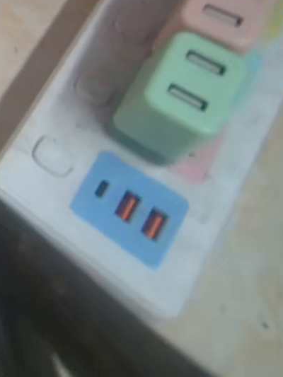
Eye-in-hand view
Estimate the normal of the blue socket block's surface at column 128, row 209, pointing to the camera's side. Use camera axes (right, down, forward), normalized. x=0.29, y=-0.26, z=-0.92
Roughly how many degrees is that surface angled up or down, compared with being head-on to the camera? up by 14°
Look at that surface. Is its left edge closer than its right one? yes
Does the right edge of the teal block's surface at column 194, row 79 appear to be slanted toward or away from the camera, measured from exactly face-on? away from the camera
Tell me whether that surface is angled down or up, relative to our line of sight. up
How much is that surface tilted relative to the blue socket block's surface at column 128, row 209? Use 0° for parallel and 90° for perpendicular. 4°
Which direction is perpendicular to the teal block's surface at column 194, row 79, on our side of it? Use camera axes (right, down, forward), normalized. x=0.35, y=-0.25, z=-0.90
